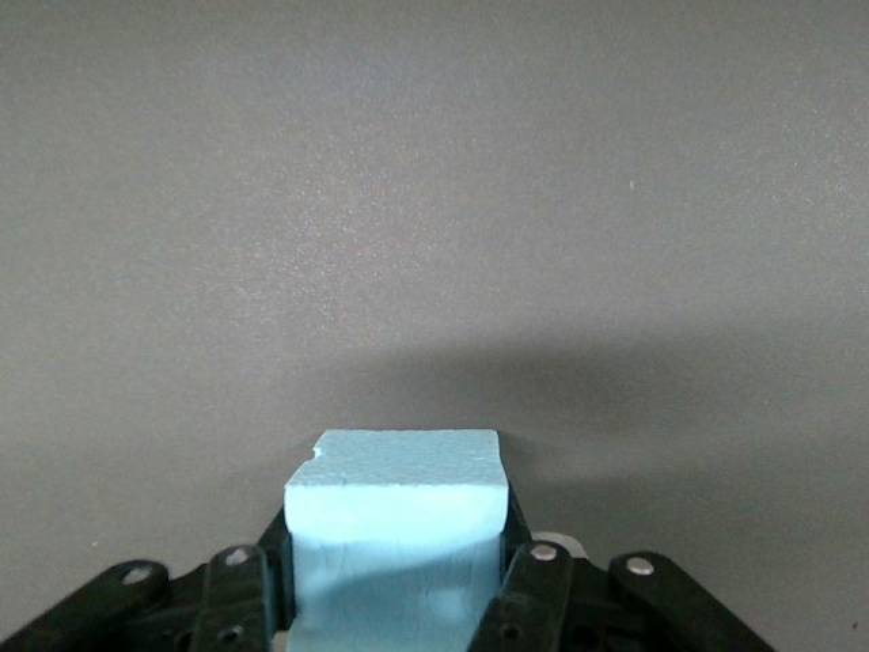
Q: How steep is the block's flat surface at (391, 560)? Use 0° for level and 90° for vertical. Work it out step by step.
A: Normal (right, down, forward): x=0.00, y=0.06, z=-1.00
Up: x=-0.03, y=0.02, z=-1.00
Result: 3 degrees.
